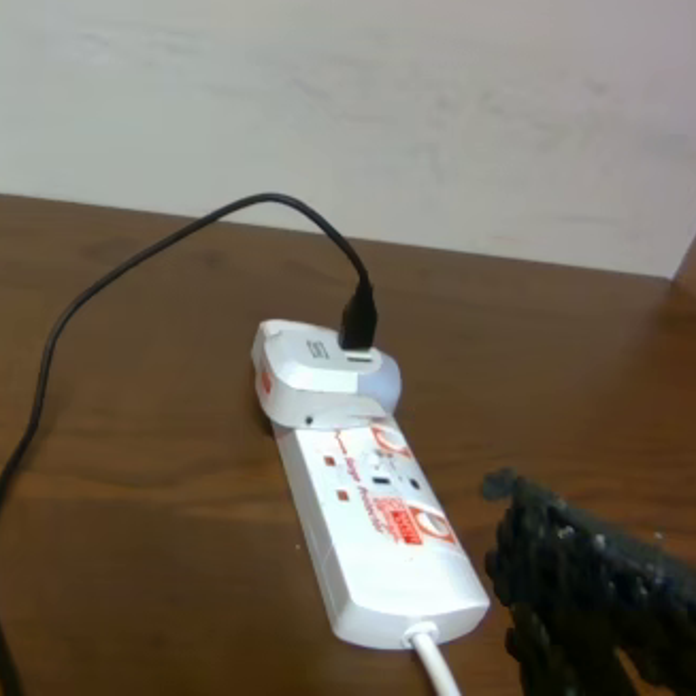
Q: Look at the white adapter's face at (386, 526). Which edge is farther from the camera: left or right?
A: the right edge
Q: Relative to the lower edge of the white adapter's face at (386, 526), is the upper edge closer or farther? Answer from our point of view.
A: farther
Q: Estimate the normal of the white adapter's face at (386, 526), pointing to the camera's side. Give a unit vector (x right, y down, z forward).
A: [0.24, -0.81, -0.53]
